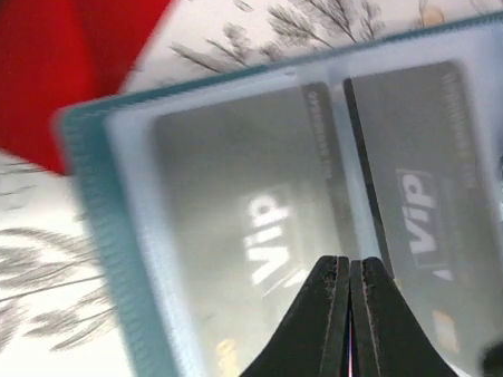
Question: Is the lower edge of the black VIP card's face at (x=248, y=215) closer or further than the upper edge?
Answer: further

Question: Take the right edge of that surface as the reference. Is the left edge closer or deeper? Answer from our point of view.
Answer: closer

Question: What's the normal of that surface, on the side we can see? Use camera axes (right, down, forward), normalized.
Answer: x=0.30, y=0.20, z=-0.93

